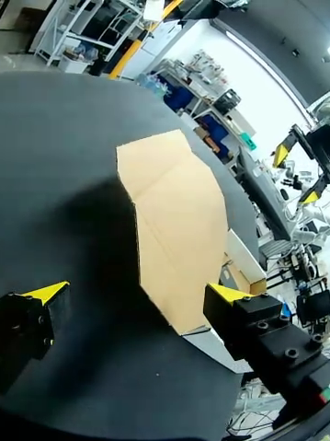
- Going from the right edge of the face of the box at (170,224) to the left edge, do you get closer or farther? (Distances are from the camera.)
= Closer
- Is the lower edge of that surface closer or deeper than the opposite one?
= Closer
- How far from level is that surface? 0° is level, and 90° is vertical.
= 15 degrees
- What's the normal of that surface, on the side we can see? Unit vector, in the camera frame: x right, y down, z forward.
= [0.80, -0.28, -0.53]
